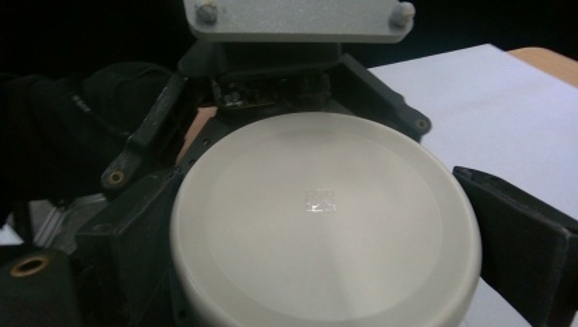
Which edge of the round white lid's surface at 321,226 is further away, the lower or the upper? The upper edge
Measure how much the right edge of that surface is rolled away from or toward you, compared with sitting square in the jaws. Toward me by 1 degree
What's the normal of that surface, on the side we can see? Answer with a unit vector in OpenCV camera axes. (0.00, -0.65, -0.76)
